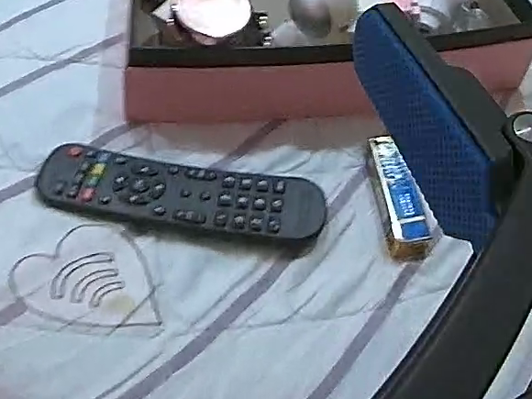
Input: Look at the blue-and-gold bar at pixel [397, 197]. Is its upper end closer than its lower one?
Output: no
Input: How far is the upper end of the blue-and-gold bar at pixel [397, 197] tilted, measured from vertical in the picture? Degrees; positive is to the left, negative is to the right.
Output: 20
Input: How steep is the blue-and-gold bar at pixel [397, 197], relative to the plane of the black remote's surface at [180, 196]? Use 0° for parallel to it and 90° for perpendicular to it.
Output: 0°
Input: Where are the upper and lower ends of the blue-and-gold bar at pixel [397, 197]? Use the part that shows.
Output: [375, 136] and [418, 258]
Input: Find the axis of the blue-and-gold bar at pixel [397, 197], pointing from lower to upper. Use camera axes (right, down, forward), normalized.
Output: (-0.16, -0.82, 0.54)
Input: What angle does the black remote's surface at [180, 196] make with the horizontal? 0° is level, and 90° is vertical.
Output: 2°
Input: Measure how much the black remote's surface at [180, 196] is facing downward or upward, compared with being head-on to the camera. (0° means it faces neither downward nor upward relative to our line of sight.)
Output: up by 34°
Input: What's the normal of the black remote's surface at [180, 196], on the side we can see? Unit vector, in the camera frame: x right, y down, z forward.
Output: (0.14, -0.56, -0.82)
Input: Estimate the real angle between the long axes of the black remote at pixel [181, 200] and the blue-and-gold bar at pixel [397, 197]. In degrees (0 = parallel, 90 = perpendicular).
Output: 76°
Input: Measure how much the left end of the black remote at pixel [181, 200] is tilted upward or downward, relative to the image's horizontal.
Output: up by 10°
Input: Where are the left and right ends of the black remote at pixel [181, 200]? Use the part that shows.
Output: [38, 168] and [327, 217]
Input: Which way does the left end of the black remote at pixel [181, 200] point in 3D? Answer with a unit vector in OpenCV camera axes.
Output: (-0.99, -0.15, -0.06)
